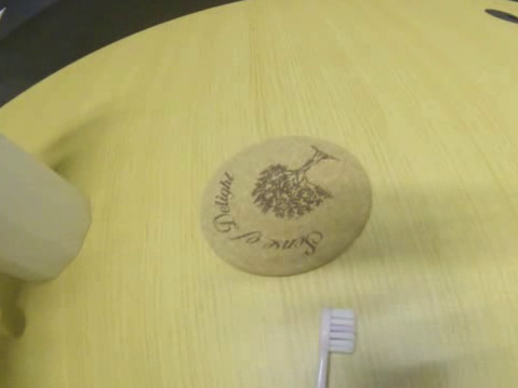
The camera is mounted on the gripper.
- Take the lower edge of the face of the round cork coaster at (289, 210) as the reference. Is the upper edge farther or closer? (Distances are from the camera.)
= farther
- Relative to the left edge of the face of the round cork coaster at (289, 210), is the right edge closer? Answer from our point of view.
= yep
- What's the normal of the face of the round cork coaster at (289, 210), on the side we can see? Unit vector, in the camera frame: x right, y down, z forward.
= x=-0.26, y=-0.54, z=-0.80
